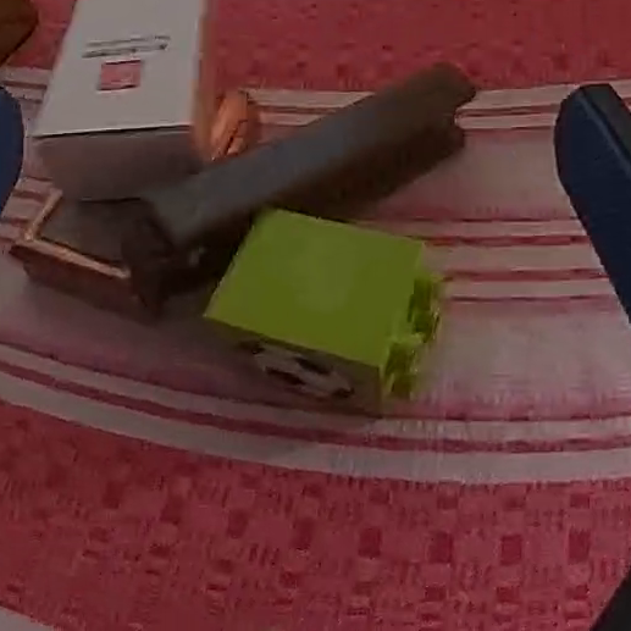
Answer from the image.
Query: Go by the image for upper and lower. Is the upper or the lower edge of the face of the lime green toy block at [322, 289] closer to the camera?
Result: lower
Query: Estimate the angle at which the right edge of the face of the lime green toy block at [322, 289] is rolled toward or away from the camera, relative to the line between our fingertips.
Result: toward by 8°
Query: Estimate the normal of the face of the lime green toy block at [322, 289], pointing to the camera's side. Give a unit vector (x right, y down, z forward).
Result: [-0.11, -0.42, -0.90]
